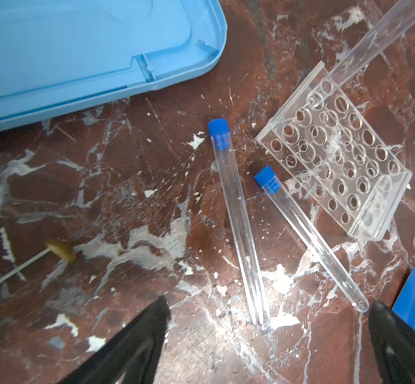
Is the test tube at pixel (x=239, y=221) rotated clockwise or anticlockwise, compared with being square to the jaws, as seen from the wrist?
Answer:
anticlockwise
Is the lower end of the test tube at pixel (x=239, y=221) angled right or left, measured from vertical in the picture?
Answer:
right
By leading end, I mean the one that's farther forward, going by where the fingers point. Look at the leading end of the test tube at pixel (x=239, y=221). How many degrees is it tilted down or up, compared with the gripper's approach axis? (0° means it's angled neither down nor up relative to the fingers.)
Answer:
64 degrees up
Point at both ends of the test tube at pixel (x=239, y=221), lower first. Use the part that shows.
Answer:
(x=264, y=332) and (x=216, y=119)
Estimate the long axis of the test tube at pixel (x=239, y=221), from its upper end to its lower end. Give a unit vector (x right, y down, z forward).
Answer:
[0.22, 0.97, -0.05]
